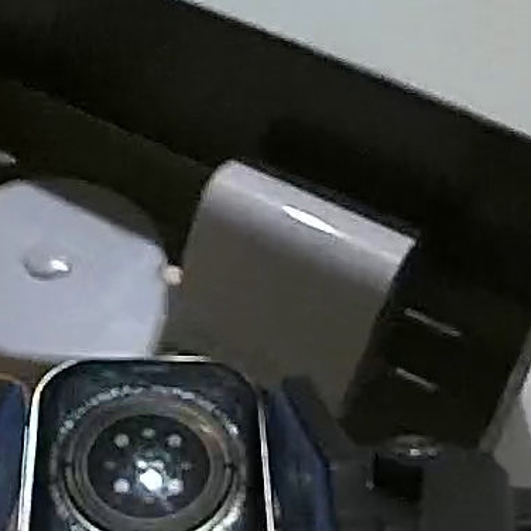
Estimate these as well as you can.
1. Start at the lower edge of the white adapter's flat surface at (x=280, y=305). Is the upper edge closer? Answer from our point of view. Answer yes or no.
yes
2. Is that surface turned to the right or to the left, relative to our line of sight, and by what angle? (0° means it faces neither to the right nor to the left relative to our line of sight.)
24° left
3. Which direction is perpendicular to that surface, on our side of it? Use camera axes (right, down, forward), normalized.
(-0.40, 0.30, -0.87)
